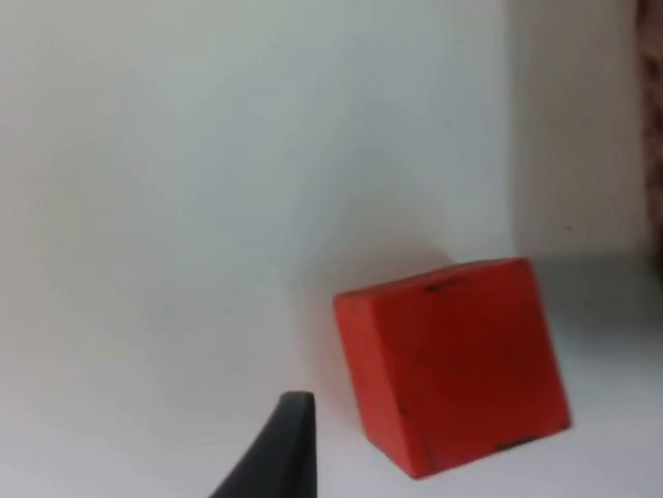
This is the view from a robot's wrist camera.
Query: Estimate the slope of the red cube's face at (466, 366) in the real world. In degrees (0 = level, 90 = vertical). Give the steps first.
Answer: Normal (right, down, forward): x=0.18, y=-0.14, z=-0.97
Up: x=0.21, y=-0.11, z=-0.97
Result: 2 degrees
